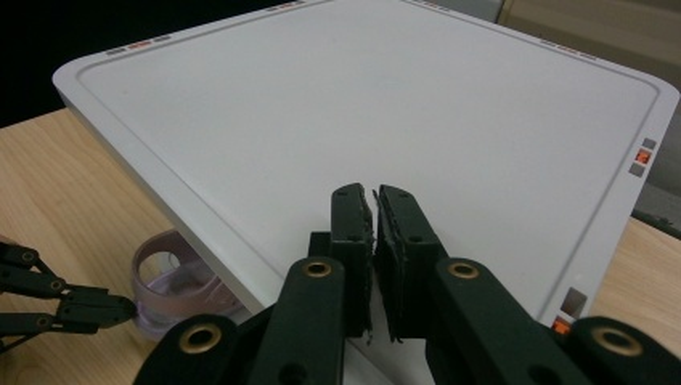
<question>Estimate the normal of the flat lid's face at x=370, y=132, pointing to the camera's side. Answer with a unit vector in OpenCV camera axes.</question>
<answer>[0.07, -0.68, -0.73]</answer>
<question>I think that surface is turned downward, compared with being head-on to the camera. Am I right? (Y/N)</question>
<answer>N</answer>
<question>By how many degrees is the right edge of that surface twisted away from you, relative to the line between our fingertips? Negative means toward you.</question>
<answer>3</answer>
